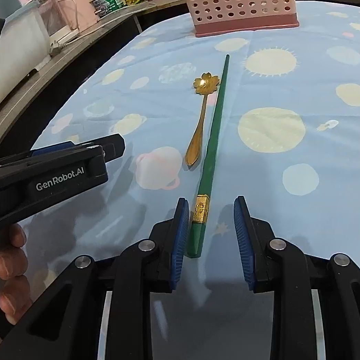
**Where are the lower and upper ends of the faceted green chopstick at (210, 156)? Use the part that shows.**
(193, 258) and (227, 54)

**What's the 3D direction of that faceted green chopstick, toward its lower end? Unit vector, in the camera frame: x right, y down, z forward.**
[-0.21, 0.84, -0.50]

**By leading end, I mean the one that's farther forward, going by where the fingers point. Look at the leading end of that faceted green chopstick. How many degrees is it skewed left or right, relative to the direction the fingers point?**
Right by 9°.

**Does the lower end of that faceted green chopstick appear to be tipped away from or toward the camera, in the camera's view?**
Toward.

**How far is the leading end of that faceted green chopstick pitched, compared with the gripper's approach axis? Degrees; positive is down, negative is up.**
-36

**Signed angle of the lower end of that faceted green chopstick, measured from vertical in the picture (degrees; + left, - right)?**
10

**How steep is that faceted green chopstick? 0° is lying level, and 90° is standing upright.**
1°.

